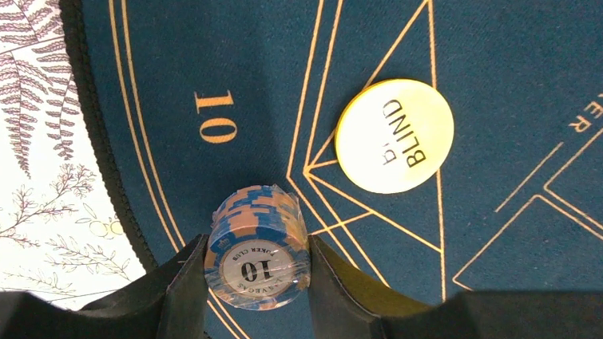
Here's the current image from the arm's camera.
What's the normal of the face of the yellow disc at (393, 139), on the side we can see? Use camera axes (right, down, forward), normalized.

(0.10, 0.33, -0.94)

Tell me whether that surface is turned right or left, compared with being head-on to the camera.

right

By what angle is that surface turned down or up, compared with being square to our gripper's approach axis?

up by 26°

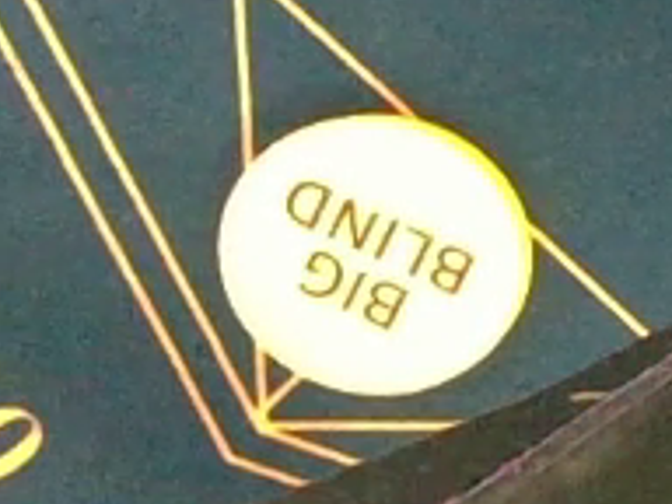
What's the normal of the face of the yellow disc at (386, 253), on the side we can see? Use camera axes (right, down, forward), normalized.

(-0.41, 0.24, -0.88)

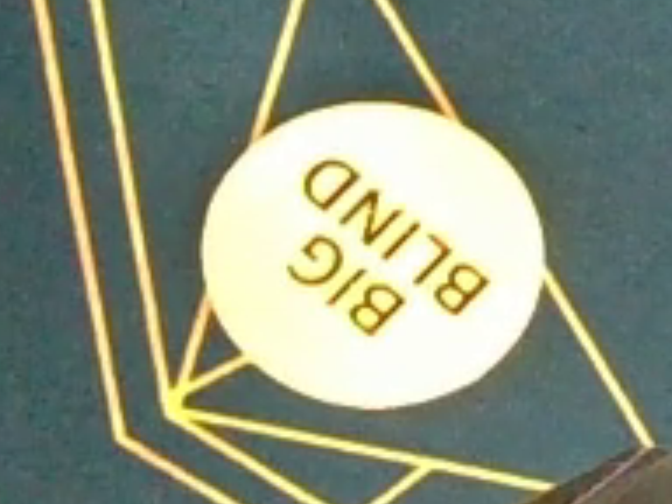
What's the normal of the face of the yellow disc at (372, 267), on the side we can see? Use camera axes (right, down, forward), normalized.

(-0.11, 0.14, -0.98)

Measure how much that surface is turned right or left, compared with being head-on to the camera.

left by 5°

